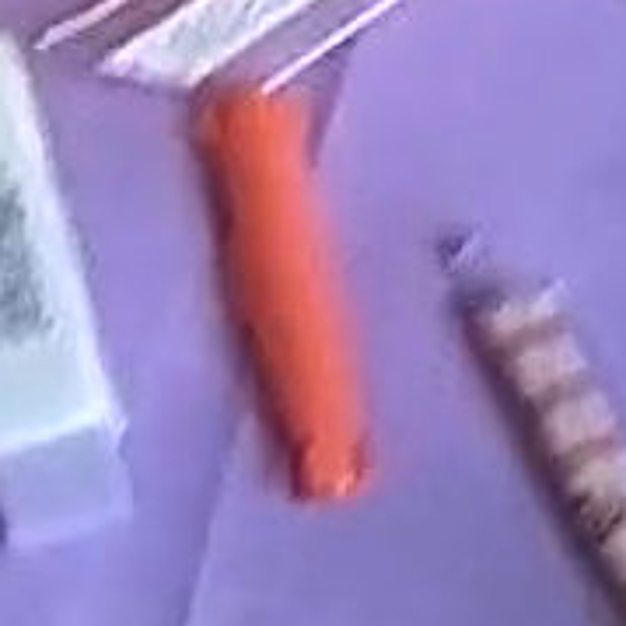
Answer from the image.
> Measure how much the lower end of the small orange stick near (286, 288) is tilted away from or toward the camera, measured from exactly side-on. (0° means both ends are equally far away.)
25 deg toward
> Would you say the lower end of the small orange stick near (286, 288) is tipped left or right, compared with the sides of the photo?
right
